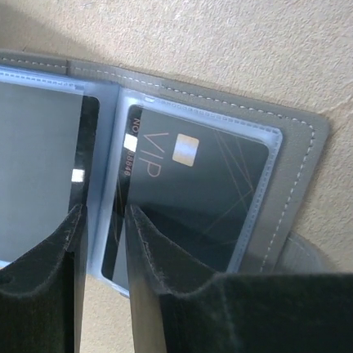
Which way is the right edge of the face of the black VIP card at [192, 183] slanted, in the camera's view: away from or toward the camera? Toward the camera
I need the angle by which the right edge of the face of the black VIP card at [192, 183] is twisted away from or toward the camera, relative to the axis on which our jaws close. 28° toward the camera
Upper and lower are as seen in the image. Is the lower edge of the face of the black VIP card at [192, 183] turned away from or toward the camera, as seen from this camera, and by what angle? 15° away from the camera
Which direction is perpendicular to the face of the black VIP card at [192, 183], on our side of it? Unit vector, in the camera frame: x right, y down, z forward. x=-0.30, y=0.22, z=-0.93
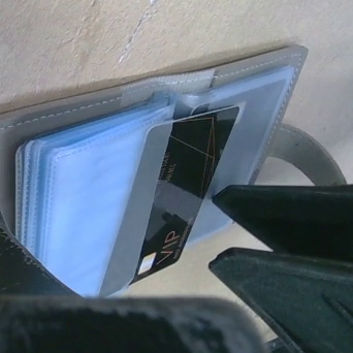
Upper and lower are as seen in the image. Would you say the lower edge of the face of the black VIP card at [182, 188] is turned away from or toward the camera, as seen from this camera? Away from the camera
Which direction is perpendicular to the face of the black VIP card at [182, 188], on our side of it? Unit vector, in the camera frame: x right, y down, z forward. x=0.72, y=0.49, z=-0.49
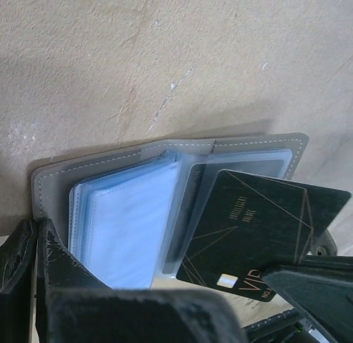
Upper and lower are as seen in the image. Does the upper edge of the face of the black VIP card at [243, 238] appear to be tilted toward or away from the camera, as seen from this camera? Toward the camera
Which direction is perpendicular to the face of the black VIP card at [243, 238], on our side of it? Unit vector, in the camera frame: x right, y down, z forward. x=-0.04, y=0.30, z=-0.95
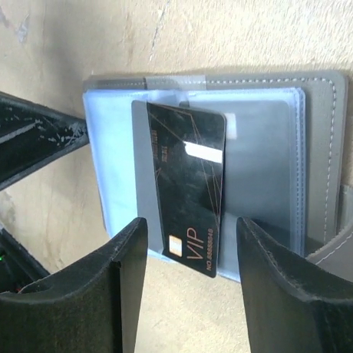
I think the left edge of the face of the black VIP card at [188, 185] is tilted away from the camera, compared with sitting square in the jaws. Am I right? Yes
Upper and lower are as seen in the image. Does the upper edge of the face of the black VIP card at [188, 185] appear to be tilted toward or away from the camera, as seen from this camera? Toward the camera
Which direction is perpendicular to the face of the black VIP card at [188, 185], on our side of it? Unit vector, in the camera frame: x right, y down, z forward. x=-0.63, y=0.29, z=-0.72
